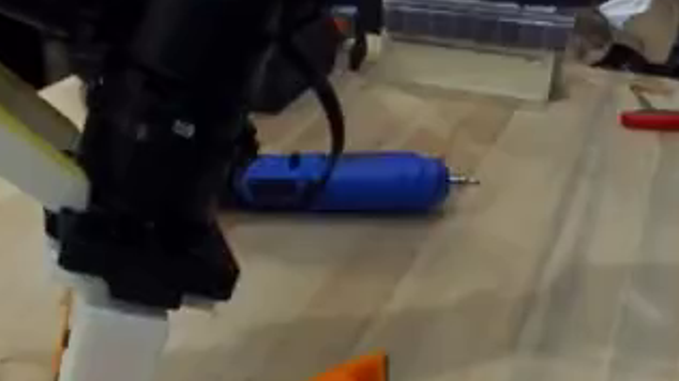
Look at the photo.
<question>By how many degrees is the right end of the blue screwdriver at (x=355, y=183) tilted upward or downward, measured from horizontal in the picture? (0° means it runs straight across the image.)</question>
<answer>0°</answer>
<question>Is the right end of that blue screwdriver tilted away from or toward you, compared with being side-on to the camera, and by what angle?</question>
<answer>1° toward</answer>
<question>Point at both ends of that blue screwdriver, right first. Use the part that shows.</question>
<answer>(x=476, y=183) and (x=233, y=183)</answer>
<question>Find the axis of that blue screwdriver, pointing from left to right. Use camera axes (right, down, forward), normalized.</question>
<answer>[1.00, -0.01, -0.04]</answer>
